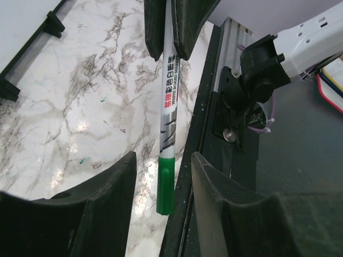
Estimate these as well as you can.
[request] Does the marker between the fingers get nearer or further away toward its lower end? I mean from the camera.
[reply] further away
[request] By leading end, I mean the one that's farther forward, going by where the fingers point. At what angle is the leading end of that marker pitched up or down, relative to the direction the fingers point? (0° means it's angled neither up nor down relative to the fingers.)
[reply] 52 deg up
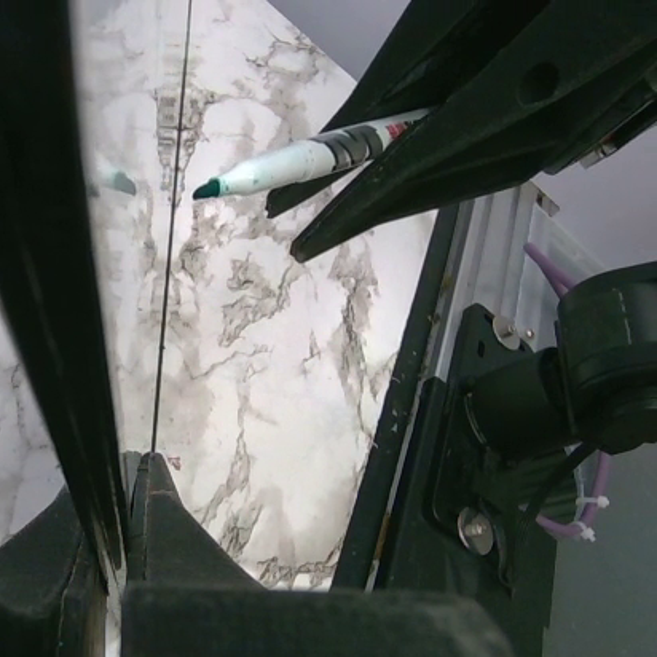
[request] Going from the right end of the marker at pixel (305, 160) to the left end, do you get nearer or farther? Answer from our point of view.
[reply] nearer
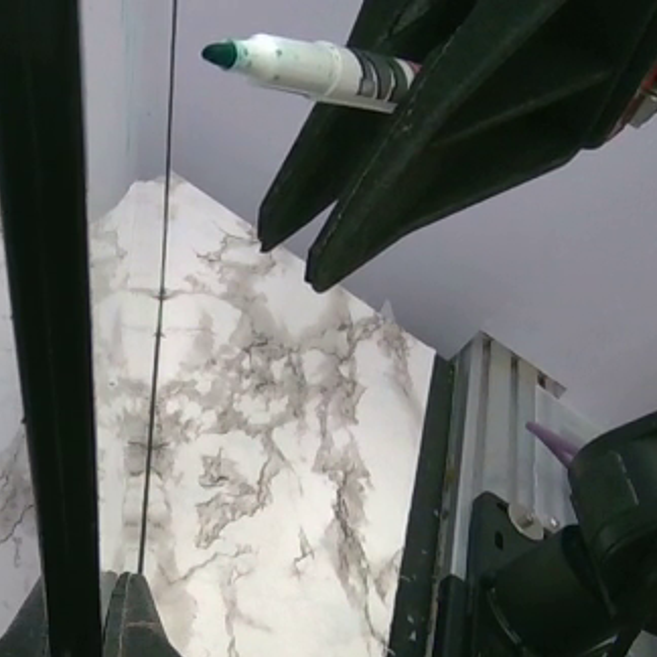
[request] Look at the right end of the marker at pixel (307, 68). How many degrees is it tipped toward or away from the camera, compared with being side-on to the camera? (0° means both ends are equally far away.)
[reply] 59 deg away from the camera
